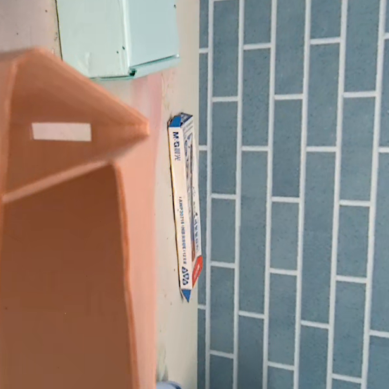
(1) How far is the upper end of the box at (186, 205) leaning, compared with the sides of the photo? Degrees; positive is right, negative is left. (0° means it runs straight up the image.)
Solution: -4
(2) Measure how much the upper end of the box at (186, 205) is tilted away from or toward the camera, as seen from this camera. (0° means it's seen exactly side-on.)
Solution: 23 degrees toward.
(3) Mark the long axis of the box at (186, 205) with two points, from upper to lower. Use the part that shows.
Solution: (180, 113) and (193, 300)
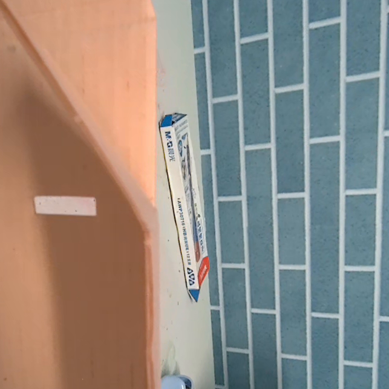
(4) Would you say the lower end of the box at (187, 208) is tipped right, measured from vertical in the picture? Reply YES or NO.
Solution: YES
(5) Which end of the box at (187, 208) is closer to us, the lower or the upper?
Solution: Upper.
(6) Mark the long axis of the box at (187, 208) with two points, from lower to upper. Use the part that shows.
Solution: (201, 300) and (173, 113)
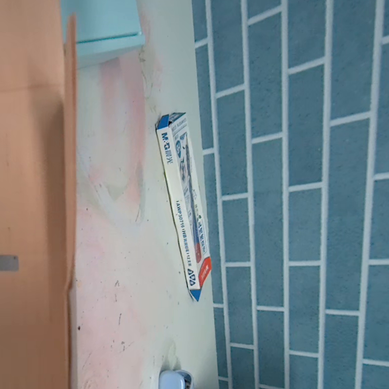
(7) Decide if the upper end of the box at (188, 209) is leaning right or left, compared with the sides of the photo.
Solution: Left.
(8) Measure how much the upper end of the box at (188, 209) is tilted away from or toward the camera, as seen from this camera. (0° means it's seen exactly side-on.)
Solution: 19 degrees toward.
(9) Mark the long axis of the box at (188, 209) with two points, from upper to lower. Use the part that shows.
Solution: (171, 112) and (203, 299)
